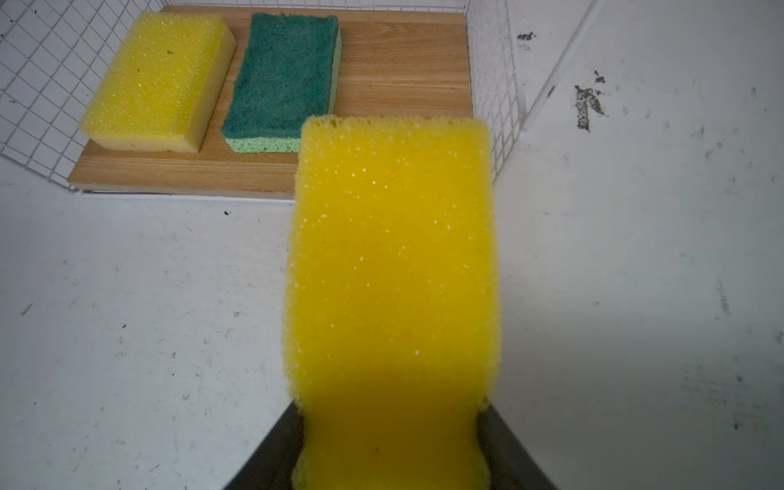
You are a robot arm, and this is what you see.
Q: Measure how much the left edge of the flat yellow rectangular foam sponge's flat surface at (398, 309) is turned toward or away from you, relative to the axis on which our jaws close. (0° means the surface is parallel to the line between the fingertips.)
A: Away from me by 1 degree
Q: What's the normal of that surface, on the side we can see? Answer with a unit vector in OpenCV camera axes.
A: (-0.01, -0.19, -0.98)
